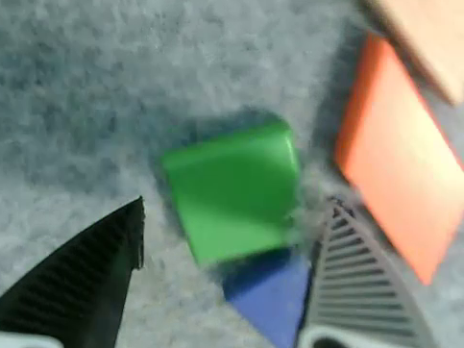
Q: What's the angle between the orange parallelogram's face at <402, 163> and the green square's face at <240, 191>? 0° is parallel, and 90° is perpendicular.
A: 3 degrees
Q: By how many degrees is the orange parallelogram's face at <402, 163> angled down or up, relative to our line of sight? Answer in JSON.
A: {"direction": "down", "degrees": 29}
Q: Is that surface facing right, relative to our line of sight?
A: yes
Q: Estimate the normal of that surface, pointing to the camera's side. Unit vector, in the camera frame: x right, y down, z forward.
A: [0.14, 0.46, -0.88]
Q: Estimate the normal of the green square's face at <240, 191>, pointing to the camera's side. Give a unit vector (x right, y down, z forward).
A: [0.10, 0.43, -0.90]
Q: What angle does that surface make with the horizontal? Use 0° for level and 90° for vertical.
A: 3 degrees
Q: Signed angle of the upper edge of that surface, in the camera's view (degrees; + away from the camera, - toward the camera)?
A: -28
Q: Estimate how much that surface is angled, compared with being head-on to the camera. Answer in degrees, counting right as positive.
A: 8
